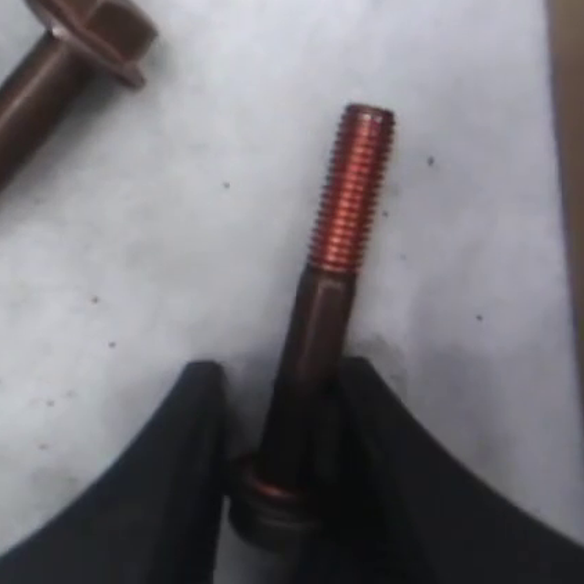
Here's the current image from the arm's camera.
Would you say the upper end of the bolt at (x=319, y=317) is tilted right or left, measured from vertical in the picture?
right
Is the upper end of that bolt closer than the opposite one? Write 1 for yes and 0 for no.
1
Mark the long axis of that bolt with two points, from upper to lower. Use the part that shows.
(x=371, y=106) and (x=262, y=547)
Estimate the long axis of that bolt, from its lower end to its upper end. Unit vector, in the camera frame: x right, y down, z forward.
x=0.24, y=-0.96, z=-0.16
